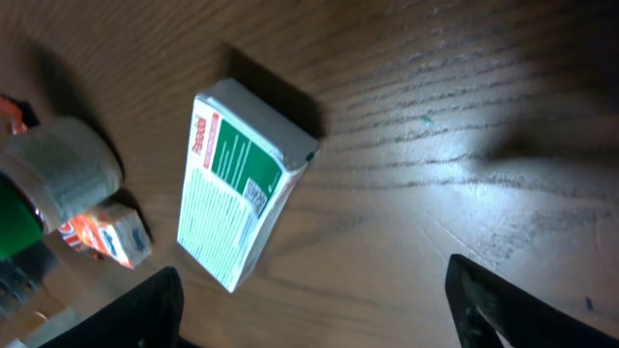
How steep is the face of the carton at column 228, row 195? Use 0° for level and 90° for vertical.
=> 3 deg
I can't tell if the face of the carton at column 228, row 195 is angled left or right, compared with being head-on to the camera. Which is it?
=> Left
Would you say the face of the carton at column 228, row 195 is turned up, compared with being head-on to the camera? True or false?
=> False
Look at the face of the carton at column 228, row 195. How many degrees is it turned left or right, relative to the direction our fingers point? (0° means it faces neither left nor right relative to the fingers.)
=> Left by 30 deg
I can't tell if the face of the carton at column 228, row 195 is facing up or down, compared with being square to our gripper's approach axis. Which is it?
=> Down
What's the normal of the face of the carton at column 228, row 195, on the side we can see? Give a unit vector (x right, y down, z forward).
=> [-0.49, 0.48, -0.72]
